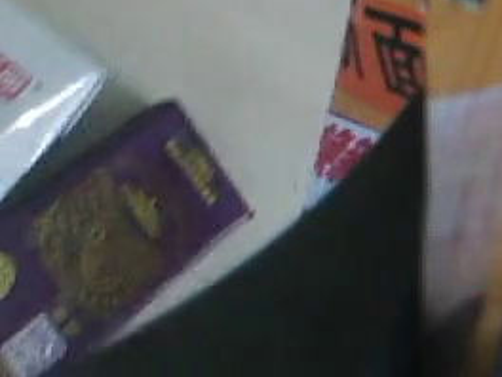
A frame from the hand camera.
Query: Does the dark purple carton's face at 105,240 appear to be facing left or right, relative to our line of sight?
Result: right
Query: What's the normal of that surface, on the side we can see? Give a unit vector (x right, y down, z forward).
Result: [0.33, -0.02, -0.94]
